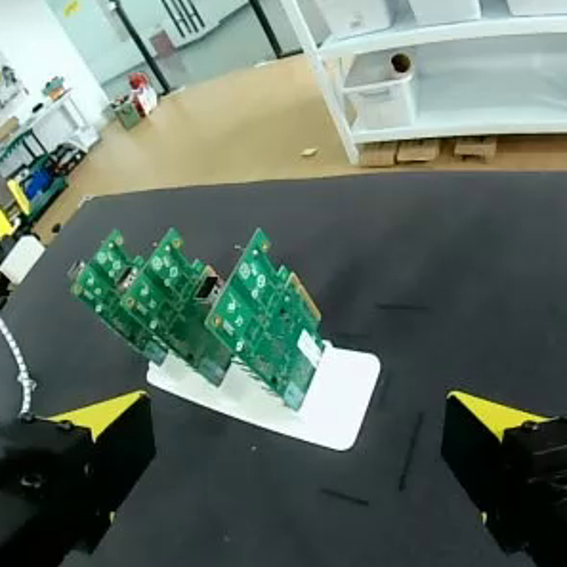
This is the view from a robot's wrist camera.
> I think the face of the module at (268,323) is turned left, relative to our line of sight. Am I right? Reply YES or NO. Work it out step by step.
Normal (right, down, forward): [0.83, 0.09, -0.55]
Result: NO
